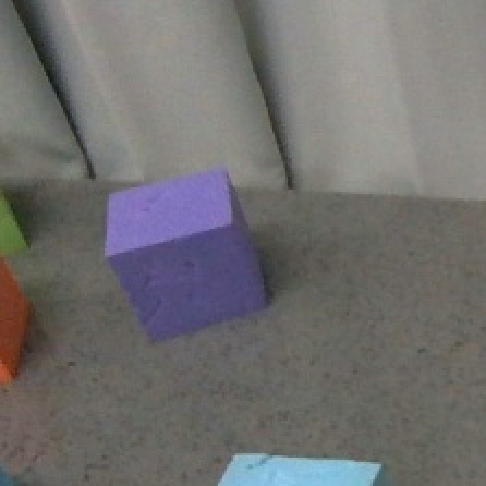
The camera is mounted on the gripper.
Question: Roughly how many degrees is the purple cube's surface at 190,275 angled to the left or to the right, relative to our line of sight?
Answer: right by 6°

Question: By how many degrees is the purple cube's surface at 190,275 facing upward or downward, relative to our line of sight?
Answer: down by 36°

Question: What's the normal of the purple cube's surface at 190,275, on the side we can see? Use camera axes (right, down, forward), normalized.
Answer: (0.12, 0.56, -0.82)

